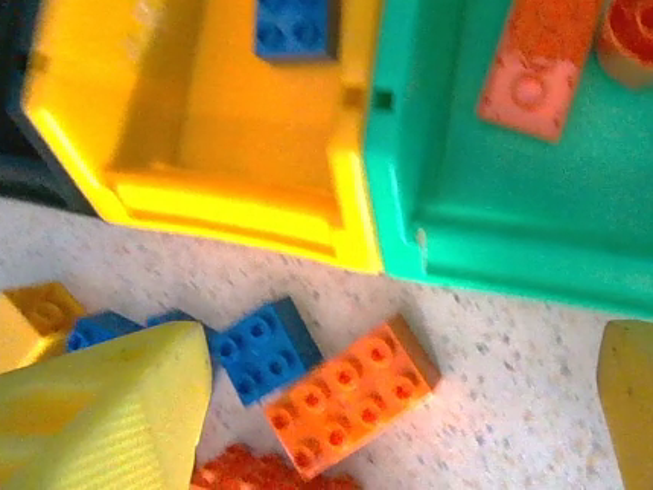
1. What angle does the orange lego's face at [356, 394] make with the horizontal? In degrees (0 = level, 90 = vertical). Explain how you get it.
Normal (right, down, forward): x=-0.36, y=0.05, z=-0.93
Up: x=-0.36, y=0.10, z=-0.93
Result: 3°
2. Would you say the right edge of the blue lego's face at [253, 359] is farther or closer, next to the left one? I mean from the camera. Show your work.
Normal (right, down, forward): x=-0.32, y=0.04, z=-0.95
Result: Closer
